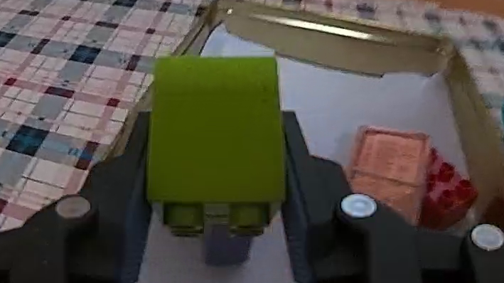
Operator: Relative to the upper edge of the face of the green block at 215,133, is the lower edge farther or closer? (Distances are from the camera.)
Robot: Closer
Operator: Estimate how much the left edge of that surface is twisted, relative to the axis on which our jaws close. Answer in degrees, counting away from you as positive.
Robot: 2
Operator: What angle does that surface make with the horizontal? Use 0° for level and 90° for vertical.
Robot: 32°
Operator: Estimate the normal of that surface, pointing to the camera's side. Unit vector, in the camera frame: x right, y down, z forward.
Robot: (0.05, -0.27, -0.96)
